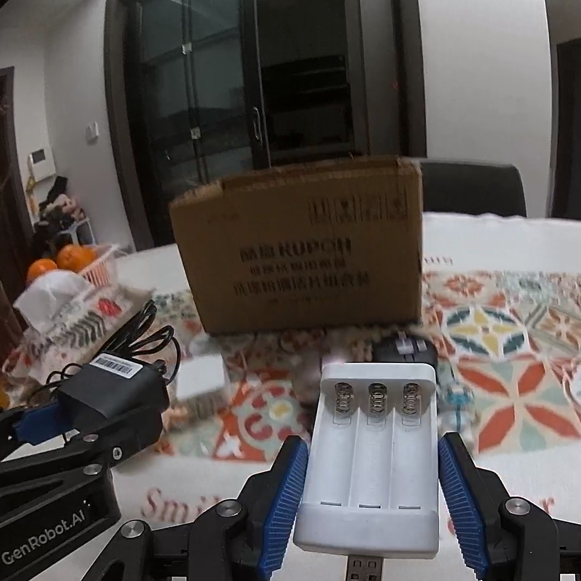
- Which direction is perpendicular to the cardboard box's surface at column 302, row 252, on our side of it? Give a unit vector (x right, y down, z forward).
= (-0.15, 0.48, -0.86)
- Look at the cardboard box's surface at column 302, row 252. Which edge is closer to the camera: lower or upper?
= the upper edge
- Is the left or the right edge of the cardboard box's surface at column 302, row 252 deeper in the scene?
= the left edge
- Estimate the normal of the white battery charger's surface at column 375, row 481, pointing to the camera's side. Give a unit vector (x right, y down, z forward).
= (-0.19, -0.86, -0.47)
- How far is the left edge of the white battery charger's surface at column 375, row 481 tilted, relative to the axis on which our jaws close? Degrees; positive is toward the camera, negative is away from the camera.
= -4
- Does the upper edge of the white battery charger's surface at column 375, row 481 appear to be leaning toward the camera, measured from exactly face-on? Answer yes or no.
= no
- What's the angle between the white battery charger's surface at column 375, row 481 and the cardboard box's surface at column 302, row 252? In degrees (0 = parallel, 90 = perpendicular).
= 89°
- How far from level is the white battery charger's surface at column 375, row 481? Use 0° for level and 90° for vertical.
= 3°
